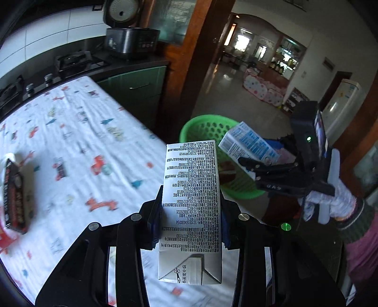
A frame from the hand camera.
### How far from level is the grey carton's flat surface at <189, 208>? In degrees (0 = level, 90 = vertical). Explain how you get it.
Normal (right, down, forward): (-0.13, -0.48, -0.87)
Up: (0.25, -0.63, -0.73)
Result: 25 deg

